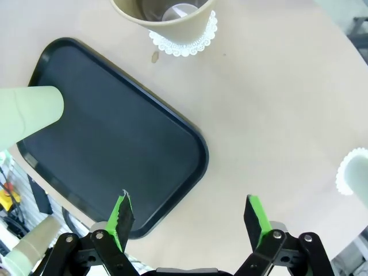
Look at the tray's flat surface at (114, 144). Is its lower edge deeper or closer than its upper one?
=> deeper
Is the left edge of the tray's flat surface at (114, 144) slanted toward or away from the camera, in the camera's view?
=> away
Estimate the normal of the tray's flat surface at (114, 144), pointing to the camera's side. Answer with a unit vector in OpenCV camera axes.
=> x=-0.10, y=0.27, z=-0.96
